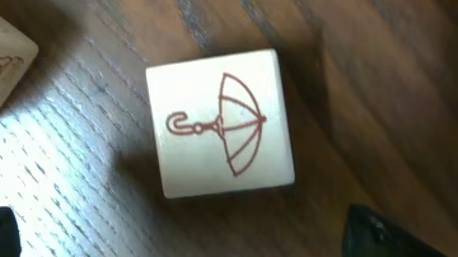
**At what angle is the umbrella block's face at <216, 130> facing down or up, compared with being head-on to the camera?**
7 degrees down

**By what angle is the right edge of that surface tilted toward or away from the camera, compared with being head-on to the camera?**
0 degrees

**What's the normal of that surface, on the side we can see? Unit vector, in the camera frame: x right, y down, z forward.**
x=0.03, y=0.11, z=-0.99

